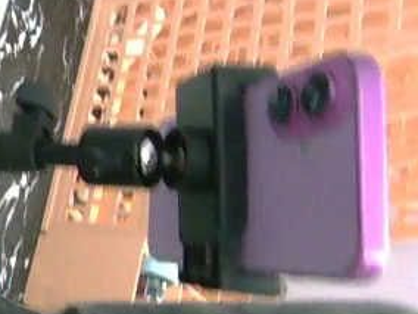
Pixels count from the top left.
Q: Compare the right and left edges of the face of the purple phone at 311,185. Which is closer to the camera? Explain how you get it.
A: Normal (right, down, forward): x=-0.88, y=-0.07, z=-0.48
Result: Right.
